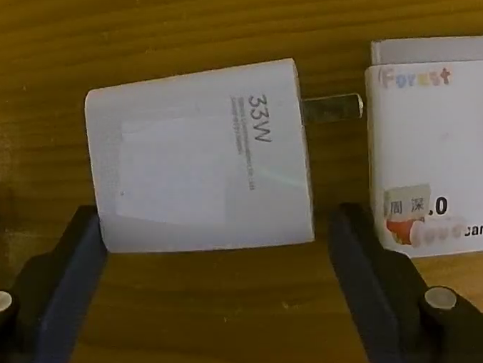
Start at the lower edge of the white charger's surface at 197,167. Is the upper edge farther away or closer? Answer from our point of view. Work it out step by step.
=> Normal (right, down, forward): (-0.17, 0.17, -0.97)
Result: closer
